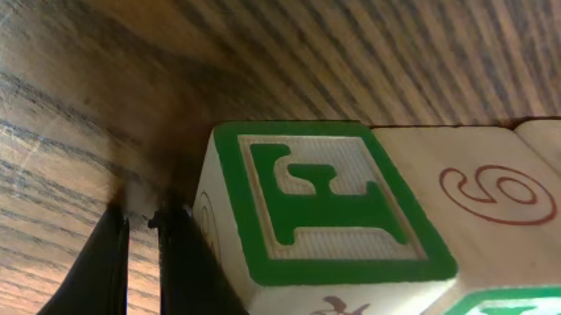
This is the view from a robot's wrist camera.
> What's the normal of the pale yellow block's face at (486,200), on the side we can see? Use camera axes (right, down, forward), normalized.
x=0.24, y=-0.56, z=-0.79
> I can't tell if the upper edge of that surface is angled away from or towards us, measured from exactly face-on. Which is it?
away from us
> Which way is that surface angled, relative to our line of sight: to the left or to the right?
to the right
